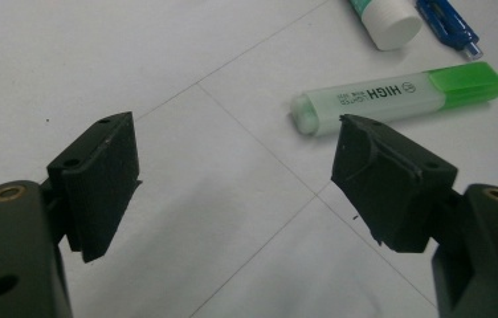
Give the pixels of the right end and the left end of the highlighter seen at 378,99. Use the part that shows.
497,80 and 291,113
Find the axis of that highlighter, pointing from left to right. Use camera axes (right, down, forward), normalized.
[0.95, -0.17, 0.24]
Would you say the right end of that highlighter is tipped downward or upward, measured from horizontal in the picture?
upward
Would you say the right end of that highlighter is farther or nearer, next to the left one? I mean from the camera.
farther
